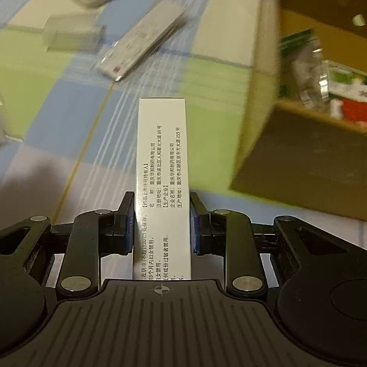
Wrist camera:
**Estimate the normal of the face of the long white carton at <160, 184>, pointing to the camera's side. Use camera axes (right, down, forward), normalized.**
[0.04, -0.28, -0.96]

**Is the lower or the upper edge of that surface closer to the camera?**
the lower edge

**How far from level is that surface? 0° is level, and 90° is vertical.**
6°

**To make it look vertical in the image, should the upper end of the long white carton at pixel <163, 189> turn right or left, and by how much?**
0°

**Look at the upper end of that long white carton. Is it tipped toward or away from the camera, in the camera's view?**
away from the camera

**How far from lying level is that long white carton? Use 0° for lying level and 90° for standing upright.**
5°

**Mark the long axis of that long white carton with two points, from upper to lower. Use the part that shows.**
<163, 97> and <163, 281>

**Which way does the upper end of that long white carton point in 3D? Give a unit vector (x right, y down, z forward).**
[-0.03, -0.96, 0.28]

